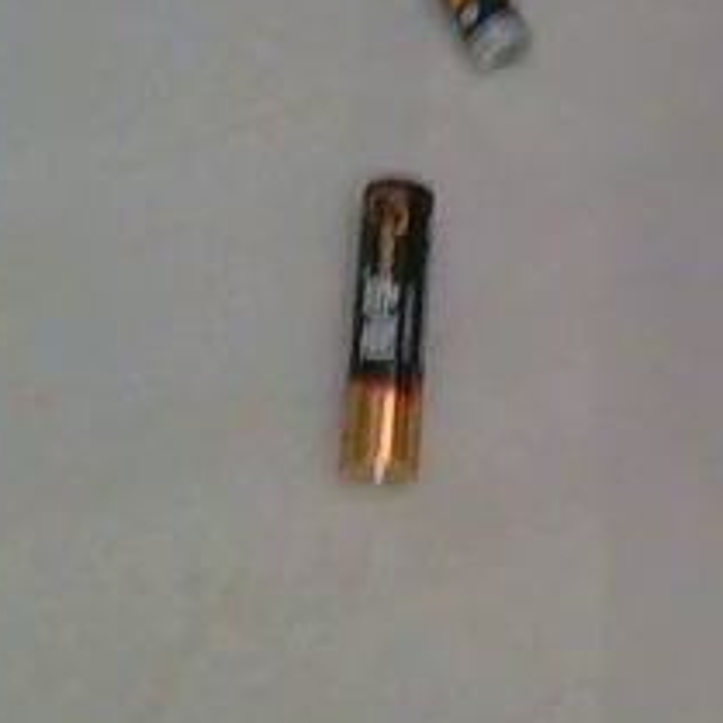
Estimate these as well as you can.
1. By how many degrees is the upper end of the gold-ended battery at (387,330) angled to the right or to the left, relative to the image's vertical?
4° right
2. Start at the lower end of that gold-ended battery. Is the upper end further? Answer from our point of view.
Yes
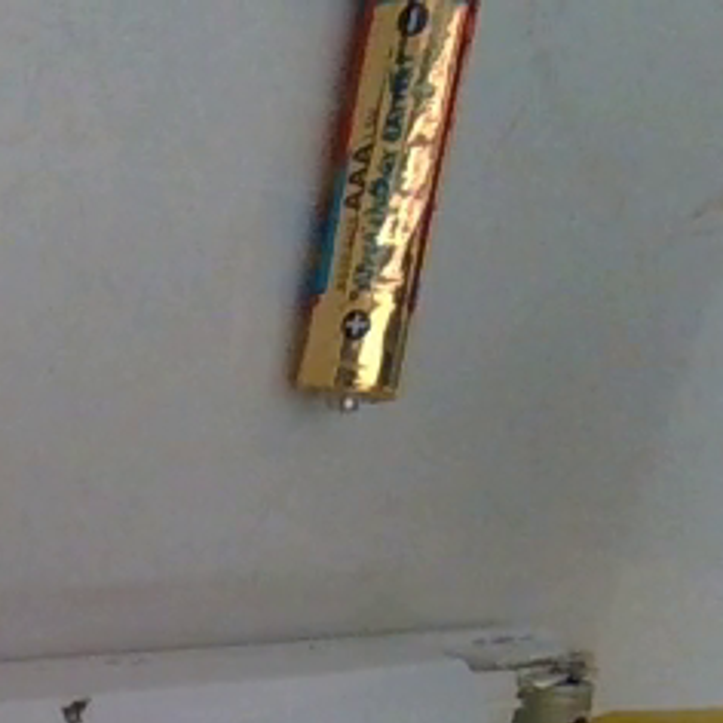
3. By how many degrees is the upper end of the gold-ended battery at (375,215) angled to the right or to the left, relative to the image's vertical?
9° right
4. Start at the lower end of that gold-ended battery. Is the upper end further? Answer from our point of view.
Yes
